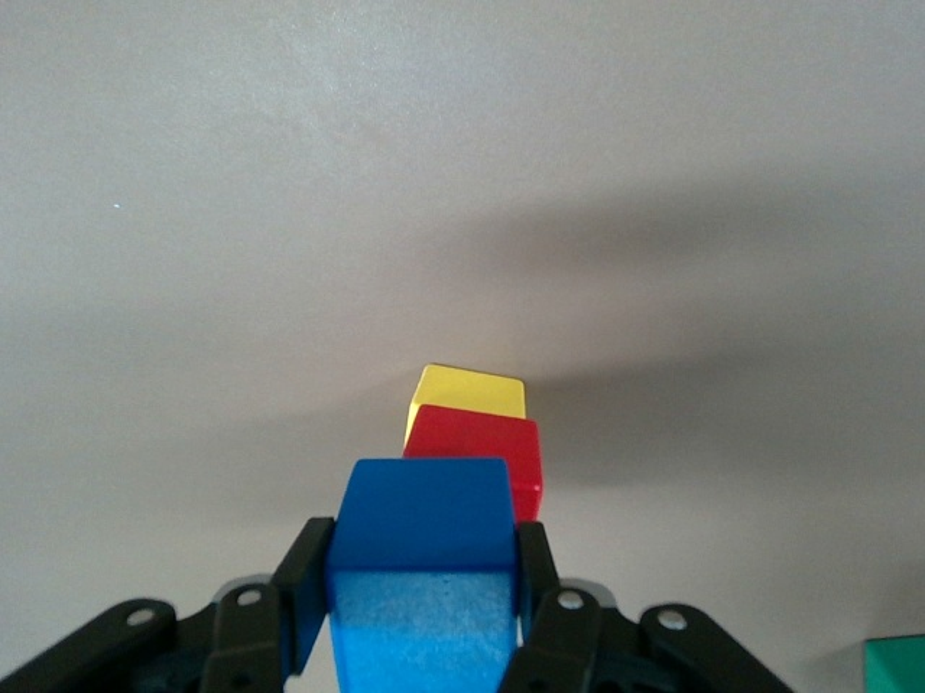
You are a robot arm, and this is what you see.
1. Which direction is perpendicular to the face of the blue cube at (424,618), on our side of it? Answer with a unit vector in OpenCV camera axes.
[-0.02, 0.28, -0.96]
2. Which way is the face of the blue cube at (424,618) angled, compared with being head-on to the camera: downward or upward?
downward
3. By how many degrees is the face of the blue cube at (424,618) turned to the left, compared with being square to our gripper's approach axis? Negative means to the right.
2
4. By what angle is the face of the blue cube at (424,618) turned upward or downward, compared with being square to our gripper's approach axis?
10 degrees downward
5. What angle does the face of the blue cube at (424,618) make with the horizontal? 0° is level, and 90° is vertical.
5 degrees
